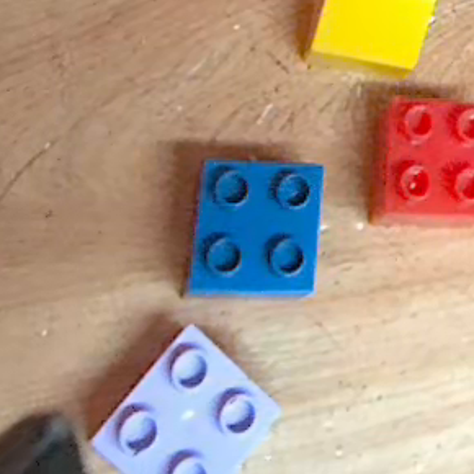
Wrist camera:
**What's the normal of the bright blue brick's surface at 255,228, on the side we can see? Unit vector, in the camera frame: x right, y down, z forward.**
(0.03, -0.10, -0.99)

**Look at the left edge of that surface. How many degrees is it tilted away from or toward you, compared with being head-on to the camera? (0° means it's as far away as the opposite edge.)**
3° toward.

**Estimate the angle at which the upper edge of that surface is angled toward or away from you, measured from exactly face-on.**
6° away.

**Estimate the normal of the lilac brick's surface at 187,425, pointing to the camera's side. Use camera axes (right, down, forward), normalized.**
(0.11, -0.13, -0.99)

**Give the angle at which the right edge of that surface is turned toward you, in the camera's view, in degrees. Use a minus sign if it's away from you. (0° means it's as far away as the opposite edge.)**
-4

